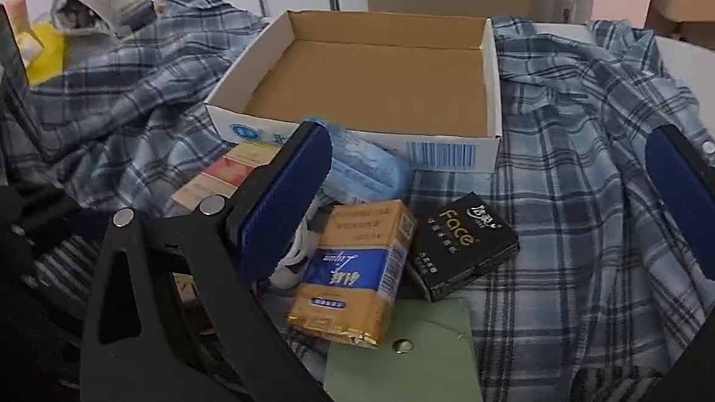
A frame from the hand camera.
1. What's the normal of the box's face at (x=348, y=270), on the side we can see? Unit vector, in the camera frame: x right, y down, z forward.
[-0.54, -0.60, -0.58]
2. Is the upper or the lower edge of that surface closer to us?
Lower
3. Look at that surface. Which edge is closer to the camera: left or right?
Right
